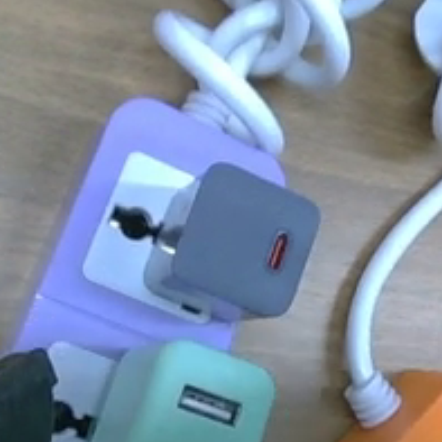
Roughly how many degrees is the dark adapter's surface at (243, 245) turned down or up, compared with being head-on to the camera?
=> Up by 6°.
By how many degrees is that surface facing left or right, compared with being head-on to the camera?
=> Right by 19°.
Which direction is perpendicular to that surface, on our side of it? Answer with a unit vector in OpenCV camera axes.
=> [0.29, -0.12, -0.95]
